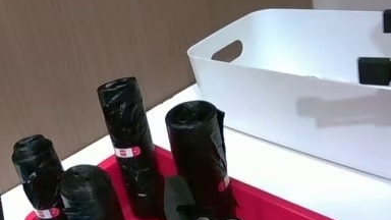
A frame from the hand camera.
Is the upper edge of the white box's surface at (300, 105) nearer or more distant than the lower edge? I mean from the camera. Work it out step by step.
Normal (right, down, forward): (-0.65, 0.53, -0.54)
Result: Nearer.
